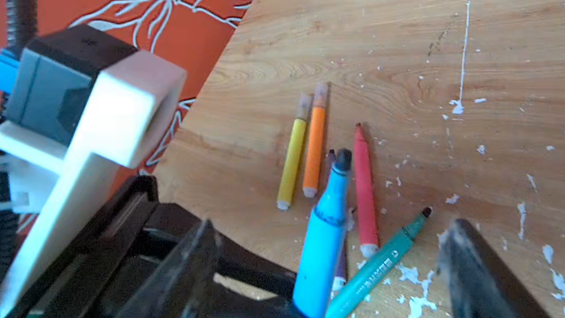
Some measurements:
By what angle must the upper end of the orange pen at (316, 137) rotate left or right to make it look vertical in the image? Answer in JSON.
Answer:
{"turn": "left", "degrees": 7}
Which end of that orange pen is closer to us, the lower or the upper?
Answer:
the lower end
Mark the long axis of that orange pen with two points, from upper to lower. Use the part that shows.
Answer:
(322, 82) and (309, 197)
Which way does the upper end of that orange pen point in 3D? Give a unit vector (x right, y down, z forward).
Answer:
[0.15, -0.86, 0.48]
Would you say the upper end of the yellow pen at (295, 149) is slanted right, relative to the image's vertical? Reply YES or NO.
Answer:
YES
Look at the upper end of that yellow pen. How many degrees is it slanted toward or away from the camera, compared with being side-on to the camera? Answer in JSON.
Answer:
{"direction": "away", "degrees": 30}
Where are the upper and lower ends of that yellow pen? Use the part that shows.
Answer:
(307, 93) and (282, 209)
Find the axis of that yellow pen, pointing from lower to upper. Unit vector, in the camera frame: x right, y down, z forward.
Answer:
[0.21, -0.86, 0.47]
